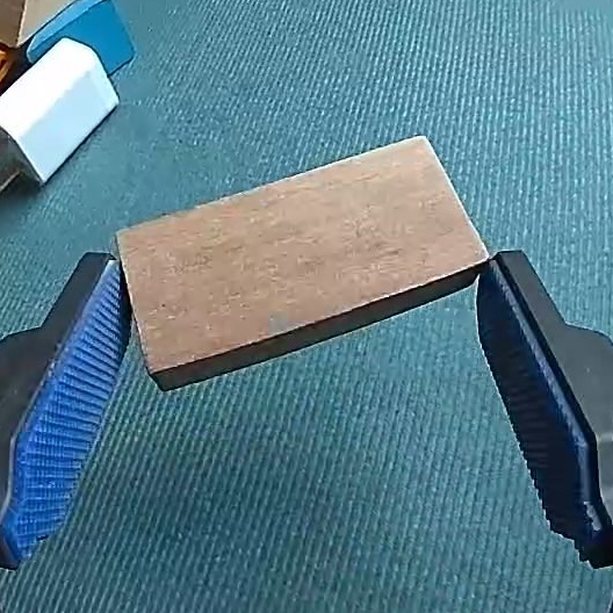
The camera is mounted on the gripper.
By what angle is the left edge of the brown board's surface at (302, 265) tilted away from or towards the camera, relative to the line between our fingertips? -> 4 deg away from the camera.
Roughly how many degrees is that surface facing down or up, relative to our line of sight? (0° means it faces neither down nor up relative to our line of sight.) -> 26 deg up.
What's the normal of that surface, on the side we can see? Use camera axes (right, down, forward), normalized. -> [-0.07, -0.38, -0.92]
